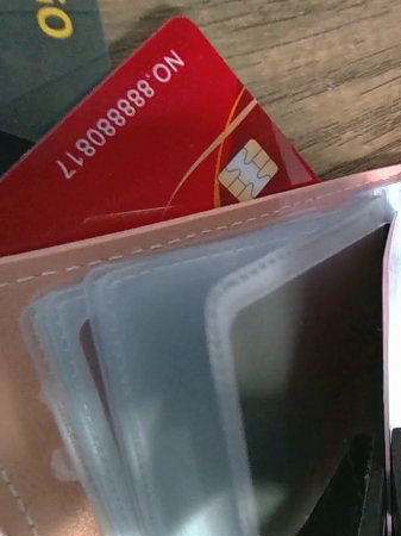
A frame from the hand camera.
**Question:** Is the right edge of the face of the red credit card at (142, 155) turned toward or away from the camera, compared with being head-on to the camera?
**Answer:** away

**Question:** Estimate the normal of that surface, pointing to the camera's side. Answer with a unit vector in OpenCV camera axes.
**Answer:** [0.36, 0.21, -0.91]

